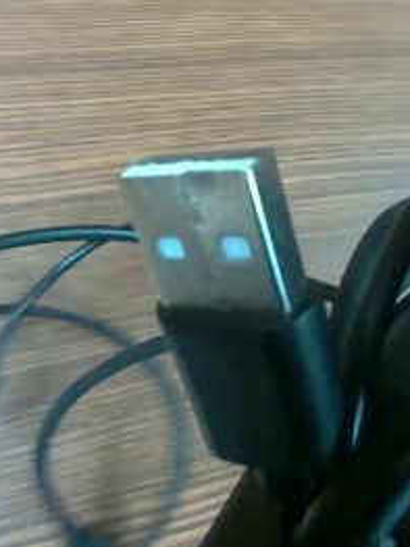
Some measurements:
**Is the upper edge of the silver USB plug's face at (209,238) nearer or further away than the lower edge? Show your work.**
Normal (right, down, forward): [-0.49, 0.45, -0.75]
Result: Nearer

